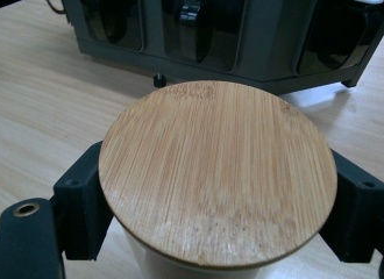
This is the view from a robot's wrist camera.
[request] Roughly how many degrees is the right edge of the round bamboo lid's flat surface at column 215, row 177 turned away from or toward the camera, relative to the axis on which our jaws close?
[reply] 1 degree toward
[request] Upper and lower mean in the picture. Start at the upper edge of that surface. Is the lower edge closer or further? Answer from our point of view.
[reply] closer
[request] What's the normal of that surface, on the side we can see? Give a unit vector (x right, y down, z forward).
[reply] x=0.02, y=-0.69, z=-0.72
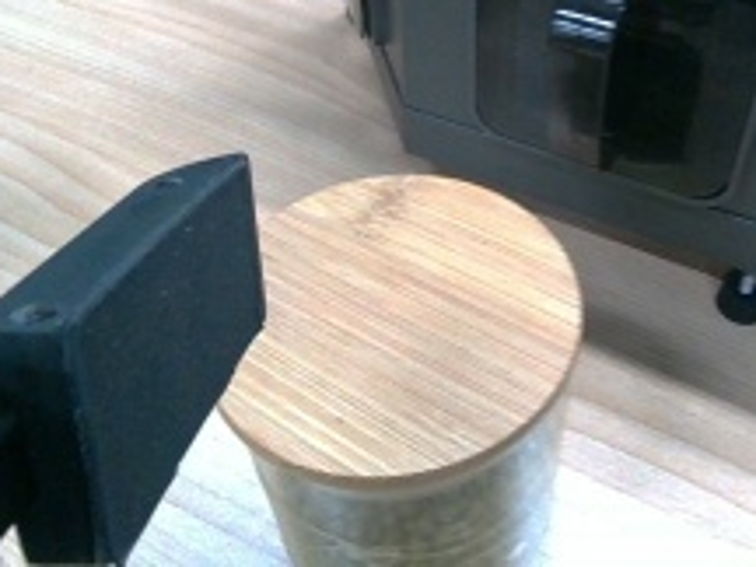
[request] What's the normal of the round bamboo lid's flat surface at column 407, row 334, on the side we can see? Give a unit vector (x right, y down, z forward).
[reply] x=-0.10, y=-0.64, z=-0.76
